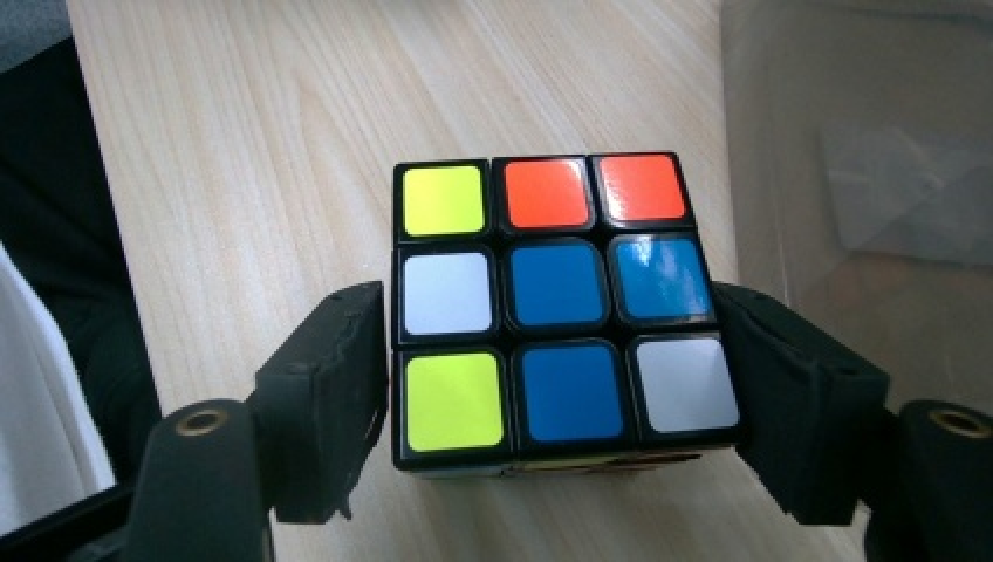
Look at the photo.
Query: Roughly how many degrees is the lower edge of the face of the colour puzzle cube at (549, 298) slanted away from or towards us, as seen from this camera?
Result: 21 degrees towards us
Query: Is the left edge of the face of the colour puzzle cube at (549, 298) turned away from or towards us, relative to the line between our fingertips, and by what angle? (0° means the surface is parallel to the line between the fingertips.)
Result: 1 degree towards us
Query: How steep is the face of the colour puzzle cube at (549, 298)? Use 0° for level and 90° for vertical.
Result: 1 degree
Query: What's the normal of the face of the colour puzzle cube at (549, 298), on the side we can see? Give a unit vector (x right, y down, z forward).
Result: (0.03, -0.38, -0.92)
